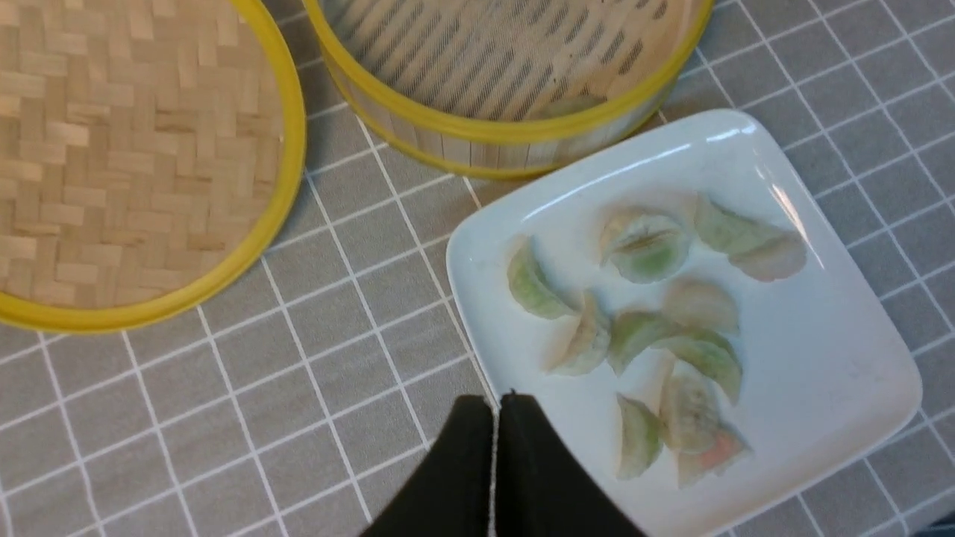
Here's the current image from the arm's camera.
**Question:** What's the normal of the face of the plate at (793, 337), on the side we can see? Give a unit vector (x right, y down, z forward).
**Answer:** (0.00, -0.24, -0.97)

